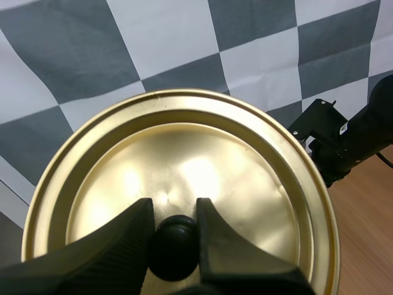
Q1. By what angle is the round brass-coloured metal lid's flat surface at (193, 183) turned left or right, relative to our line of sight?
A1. 2 degrees left

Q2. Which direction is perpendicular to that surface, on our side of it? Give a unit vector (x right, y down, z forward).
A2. [-0.02, -0.21, -0.98]

